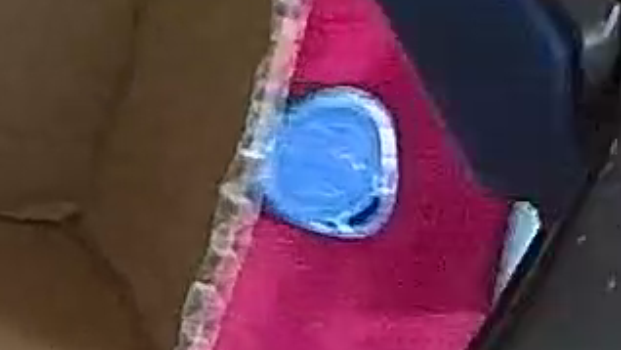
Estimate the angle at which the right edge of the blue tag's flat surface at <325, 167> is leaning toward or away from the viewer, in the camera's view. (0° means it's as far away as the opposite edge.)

22 degrees away

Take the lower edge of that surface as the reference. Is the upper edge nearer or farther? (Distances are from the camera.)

nearer

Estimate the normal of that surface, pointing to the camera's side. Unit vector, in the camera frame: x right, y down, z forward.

[0.35, 0.28, -0.89]

